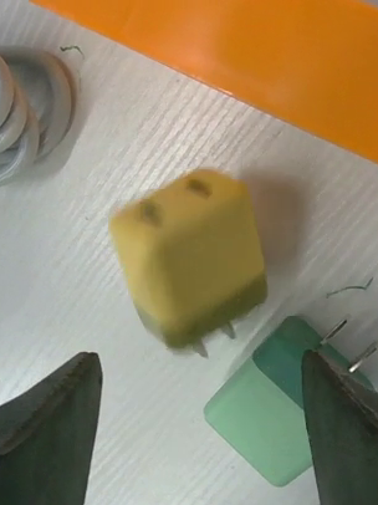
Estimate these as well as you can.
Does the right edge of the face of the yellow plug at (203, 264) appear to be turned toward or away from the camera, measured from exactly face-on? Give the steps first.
Normal (right, down, forward): x=0.40, y=0.27, z=-0.87
Result: Away
